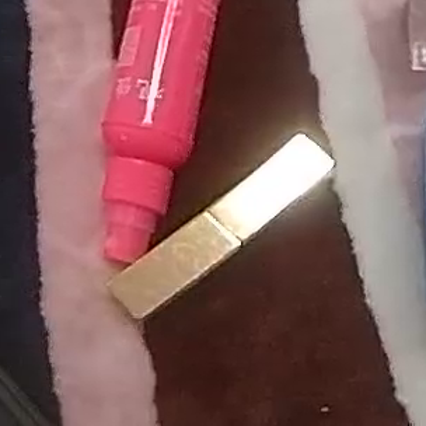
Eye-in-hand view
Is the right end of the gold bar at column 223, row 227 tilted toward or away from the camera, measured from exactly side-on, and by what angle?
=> Away by 4 degrees.
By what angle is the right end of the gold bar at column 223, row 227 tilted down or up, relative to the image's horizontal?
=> Up by 35 degrees.
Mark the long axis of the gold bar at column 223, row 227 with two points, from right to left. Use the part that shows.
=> column 326, row 149 and column 116, row 298
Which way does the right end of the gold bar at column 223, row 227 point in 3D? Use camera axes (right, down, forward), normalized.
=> x=0.78, y=-0.63, z=0.07
